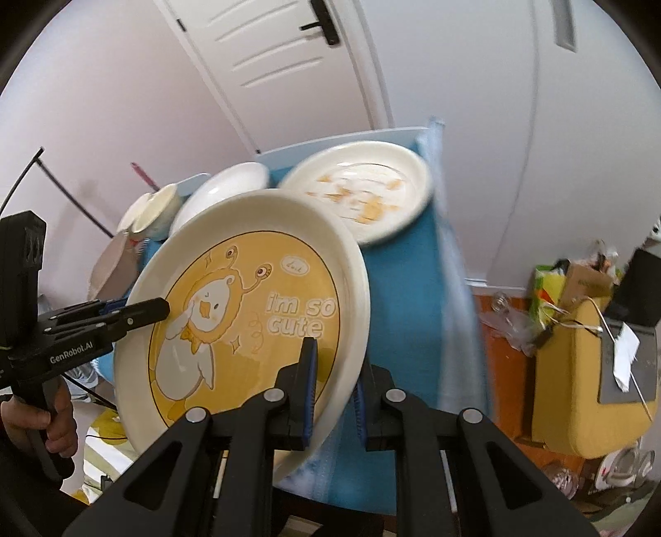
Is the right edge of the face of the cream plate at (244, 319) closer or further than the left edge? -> closer
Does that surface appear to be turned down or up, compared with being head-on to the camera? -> up
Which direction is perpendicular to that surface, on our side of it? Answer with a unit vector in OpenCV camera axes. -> [-0.26, -0.47, -0.84]
